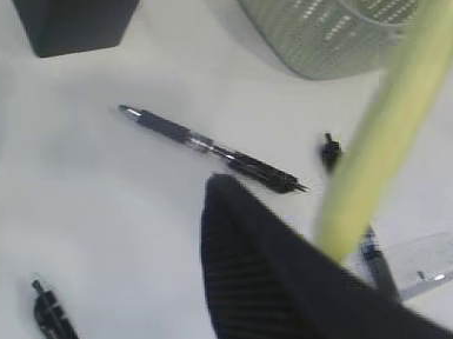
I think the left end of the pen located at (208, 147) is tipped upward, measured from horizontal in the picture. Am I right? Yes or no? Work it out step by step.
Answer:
Ends: left (119, 106); right (305, 192)
Result: Yes.
